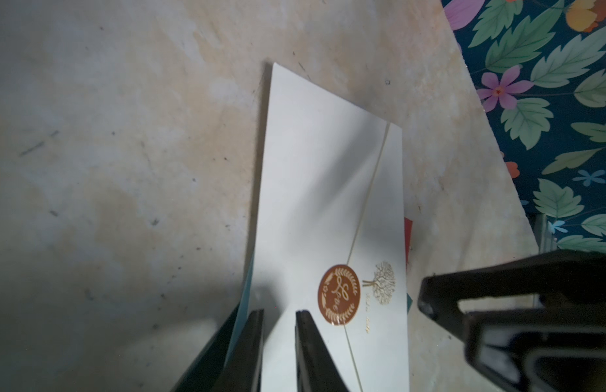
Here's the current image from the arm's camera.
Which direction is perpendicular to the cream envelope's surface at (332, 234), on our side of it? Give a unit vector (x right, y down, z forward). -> [0.58, -0.14, -0.80]
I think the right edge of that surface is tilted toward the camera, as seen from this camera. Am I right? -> No
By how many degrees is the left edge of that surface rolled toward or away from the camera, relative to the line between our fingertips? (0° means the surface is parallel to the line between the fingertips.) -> Toward by 31 degrees
